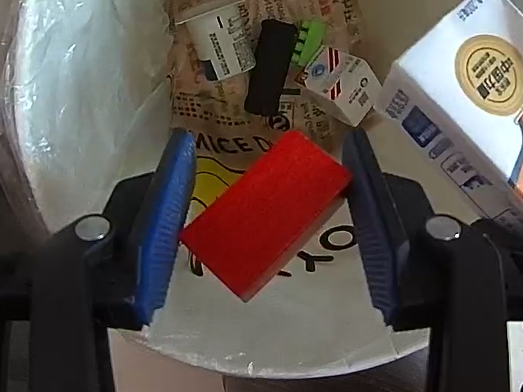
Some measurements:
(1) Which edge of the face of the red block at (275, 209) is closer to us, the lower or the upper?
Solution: Lower
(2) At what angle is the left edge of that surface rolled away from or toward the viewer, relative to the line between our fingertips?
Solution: Away by 3°
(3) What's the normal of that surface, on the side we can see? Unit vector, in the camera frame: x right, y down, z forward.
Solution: (-0.06, -0.31, -0.95)
